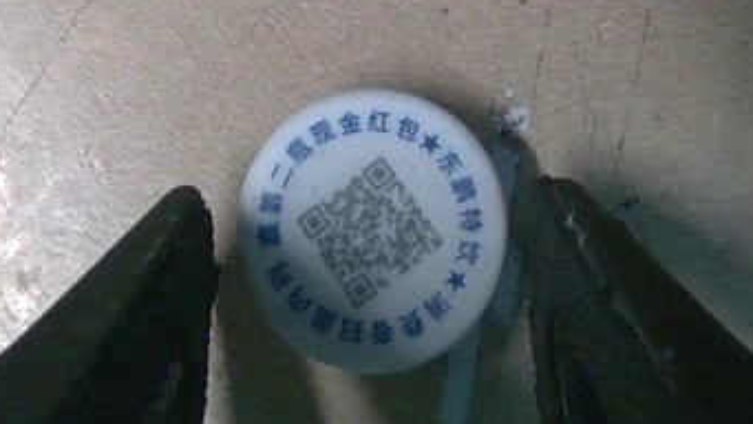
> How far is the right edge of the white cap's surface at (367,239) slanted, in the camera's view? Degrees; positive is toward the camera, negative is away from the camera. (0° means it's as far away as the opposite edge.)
3
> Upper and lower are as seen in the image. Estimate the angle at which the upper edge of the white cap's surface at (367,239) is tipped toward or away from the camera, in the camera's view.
toward the camera by 3 degrees
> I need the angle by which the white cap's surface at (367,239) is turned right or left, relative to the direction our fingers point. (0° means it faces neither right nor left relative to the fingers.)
left by 3 degrees
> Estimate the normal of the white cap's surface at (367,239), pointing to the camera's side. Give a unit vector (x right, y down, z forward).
x=-0.05, y=0.03, z=-1.00
